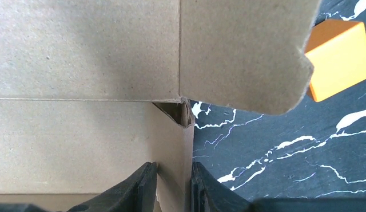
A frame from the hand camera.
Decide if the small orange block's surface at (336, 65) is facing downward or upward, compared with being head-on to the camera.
down

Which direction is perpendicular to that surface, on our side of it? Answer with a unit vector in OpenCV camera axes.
(-0.03, 0.39, -0.92)

